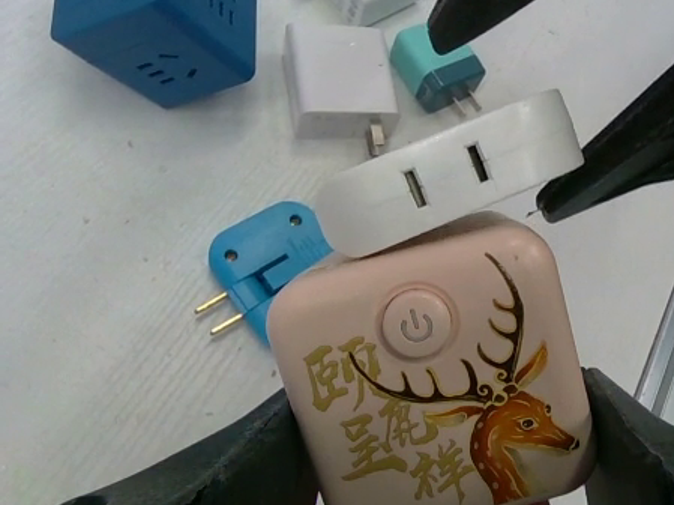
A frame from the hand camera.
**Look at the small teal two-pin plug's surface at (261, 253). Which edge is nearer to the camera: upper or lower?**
Lower.

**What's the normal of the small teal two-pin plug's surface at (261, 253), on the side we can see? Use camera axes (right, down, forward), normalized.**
(0.17, -0.32, -0.93)

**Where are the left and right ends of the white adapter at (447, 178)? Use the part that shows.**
(322, 229) and (573, 127)

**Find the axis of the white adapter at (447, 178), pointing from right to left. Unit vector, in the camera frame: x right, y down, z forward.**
(-0.90, 0.38, 0.19)

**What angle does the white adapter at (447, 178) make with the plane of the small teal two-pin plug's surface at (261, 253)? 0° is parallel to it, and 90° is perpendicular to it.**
27°.

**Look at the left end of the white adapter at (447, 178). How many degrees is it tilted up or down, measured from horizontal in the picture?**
Down by 22°.

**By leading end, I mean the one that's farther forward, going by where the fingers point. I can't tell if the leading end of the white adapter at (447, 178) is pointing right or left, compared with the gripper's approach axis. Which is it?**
Right.

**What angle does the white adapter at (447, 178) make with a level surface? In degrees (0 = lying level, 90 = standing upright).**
26°.

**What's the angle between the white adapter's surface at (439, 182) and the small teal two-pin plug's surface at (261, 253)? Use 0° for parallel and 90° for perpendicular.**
32°.

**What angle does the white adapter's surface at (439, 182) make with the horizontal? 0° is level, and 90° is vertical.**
32°.

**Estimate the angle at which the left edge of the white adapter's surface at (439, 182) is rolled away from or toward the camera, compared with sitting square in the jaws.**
Toward by 4°.

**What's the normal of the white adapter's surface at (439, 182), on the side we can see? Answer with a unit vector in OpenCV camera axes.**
(-0.17, 0.11, -0.98)

